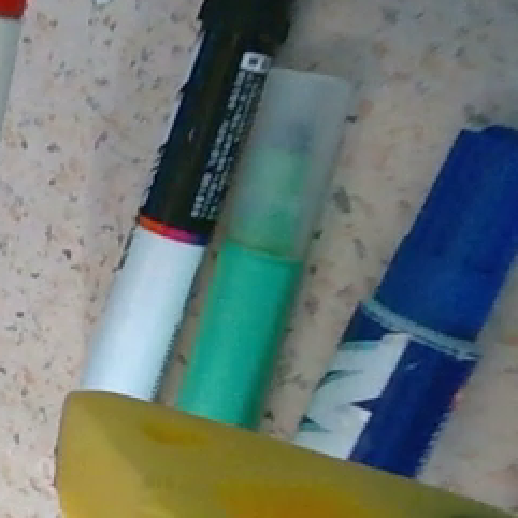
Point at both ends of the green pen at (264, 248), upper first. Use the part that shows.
(313, 73) and (215, 422)

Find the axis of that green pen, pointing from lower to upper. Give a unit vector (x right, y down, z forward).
[0.27, -0.96, -0.11]

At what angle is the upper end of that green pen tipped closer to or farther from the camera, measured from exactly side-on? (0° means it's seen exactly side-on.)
Closer by 6 degrees

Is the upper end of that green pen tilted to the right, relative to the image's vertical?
Yep

